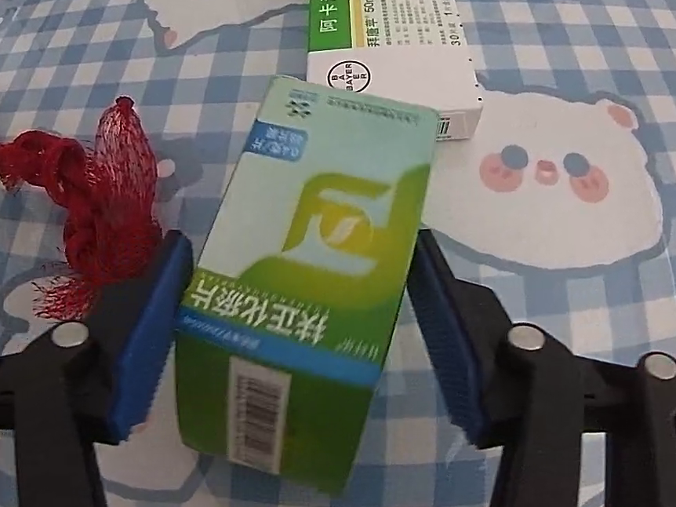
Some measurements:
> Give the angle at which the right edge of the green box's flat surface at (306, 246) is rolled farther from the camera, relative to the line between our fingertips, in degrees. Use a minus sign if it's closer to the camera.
-6
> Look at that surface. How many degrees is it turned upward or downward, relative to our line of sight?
upward by 20°
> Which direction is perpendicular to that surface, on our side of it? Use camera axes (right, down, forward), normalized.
(-0.03, -0.33, -0.94)
